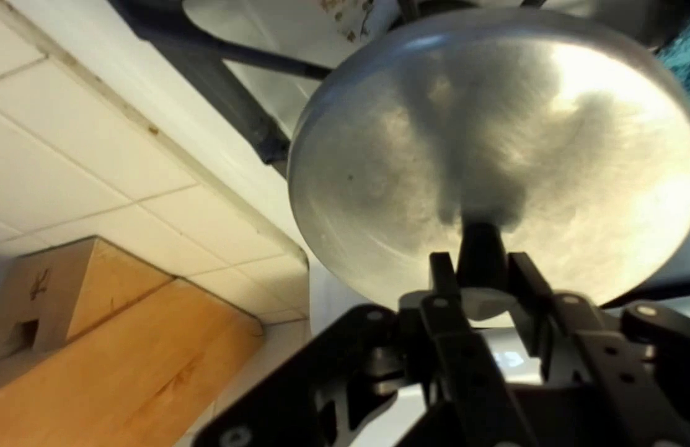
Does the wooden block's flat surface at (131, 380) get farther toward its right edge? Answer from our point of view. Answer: Yes.
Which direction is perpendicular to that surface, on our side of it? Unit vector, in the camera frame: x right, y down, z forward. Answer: x=0.89, y=-0.24, z=-0.40
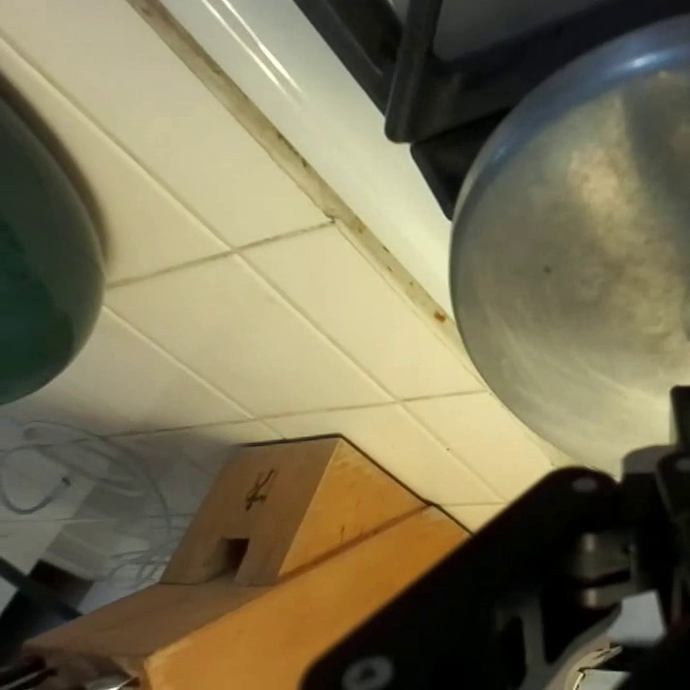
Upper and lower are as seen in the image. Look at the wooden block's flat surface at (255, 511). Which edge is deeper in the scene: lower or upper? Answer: Upper.
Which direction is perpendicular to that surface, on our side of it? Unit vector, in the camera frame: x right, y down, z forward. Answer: x=-0.66, y=-0.58, z=-0.47
